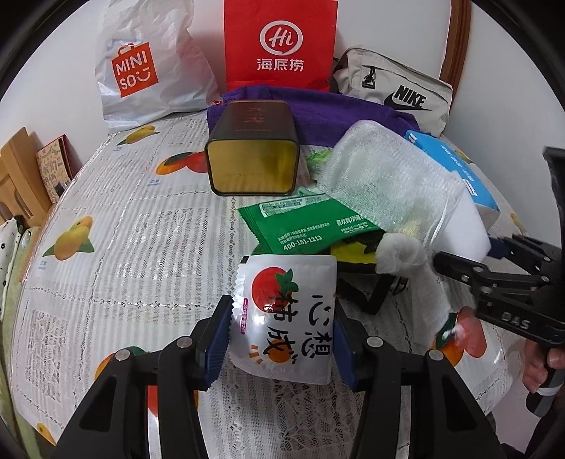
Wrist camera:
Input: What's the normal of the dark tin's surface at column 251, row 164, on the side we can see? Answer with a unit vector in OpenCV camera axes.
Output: x=0.04, y=0.77, z=-0.64
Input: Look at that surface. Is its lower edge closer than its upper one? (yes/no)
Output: no
